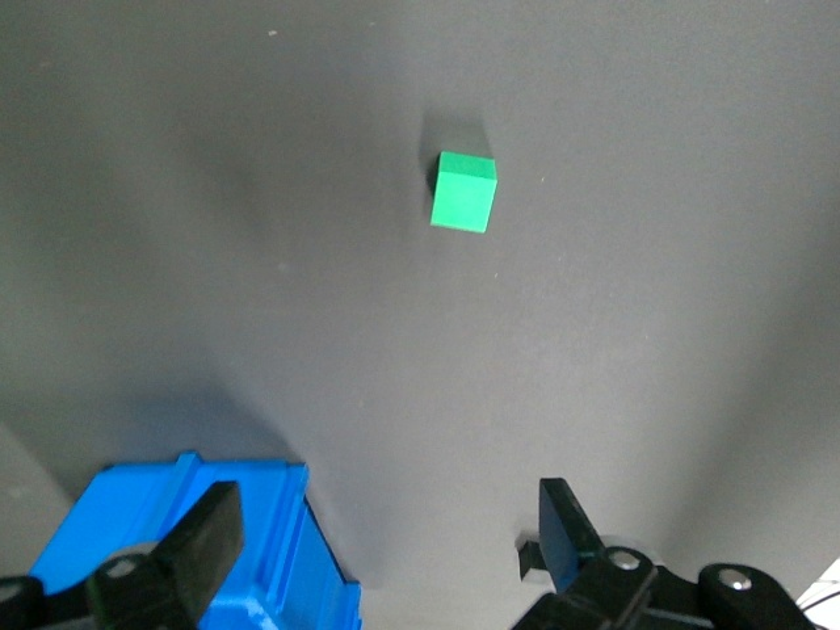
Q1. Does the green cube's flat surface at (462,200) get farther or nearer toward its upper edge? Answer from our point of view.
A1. nearer

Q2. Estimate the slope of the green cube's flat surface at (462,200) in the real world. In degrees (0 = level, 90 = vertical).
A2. 6°

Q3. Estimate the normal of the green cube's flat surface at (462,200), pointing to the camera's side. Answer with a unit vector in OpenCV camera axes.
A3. (-0.13, 0.54, -0.83)

